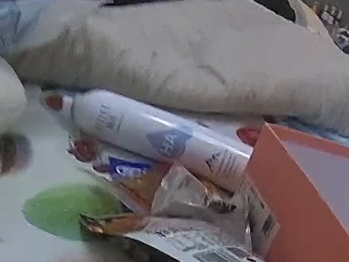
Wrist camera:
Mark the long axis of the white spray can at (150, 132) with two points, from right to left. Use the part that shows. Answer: (247, 171) and (50, 101)
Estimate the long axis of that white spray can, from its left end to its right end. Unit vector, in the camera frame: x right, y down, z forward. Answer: (0.94, 0.34, -0.08)
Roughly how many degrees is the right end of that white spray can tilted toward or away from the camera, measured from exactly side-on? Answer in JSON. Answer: {"direction": "toward", "degrees": 7}
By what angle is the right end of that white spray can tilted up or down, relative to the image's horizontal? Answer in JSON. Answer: {"direction": "down", "degrees": 20}
